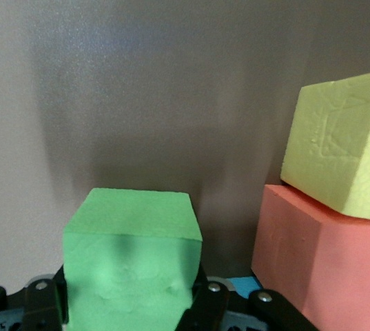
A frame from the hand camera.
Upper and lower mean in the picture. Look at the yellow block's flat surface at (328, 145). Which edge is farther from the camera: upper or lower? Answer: upper
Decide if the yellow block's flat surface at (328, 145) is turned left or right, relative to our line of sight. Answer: left
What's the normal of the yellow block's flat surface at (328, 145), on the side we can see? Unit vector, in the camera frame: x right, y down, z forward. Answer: [-0.98, -0.15, -0.14]
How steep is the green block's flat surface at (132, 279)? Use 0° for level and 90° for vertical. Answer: 2°
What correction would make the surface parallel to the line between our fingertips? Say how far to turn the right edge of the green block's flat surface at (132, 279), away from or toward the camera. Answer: turn it 1° toward the camera
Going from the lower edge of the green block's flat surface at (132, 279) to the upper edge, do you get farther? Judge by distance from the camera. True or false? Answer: false
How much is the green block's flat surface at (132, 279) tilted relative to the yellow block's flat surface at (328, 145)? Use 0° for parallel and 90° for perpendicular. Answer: 89°
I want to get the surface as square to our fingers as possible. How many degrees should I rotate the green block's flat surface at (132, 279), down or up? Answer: turn it 8° up
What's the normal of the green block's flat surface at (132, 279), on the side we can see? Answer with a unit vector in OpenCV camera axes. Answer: [0.13, 0.21, -0.97]
